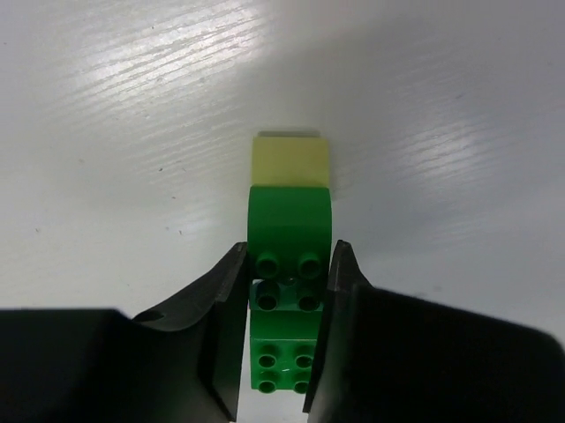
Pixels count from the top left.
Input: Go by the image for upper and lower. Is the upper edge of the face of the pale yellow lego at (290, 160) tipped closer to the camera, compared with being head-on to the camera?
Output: No.
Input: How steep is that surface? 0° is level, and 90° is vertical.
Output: 36°.
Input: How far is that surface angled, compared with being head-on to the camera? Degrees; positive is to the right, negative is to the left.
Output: 3
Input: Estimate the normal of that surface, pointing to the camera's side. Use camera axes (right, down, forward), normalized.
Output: (0.03, -0.10, -0.99)
